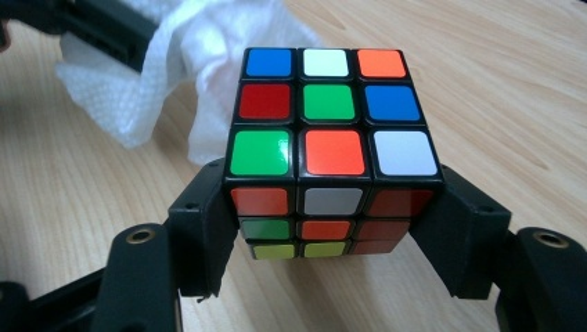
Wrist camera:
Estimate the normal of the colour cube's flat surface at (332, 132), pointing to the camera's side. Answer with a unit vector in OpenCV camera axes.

[0.01, -0.56, -0.83]

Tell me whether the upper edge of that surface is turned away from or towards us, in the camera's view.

Away from us.

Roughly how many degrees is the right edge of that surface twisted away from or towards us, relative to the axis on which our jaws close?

0°.

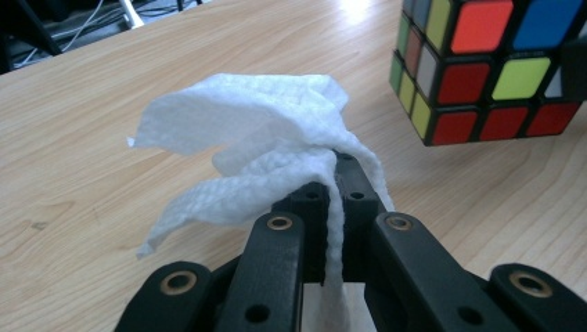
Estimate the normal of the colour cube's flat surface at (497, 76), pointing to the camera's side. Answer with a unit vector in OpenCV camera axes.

[0.00, 0.69, -0.73]

